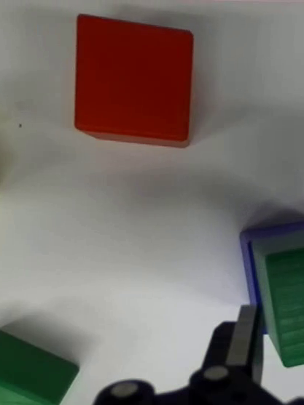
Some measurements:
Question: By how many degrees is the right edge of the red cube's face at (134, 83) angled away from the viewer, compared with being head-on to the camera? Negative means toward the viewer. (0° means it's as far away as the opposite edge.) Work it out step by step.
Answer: Normal (right, down, forward): [-0.07, 0.06, -1.00]
Result: -5

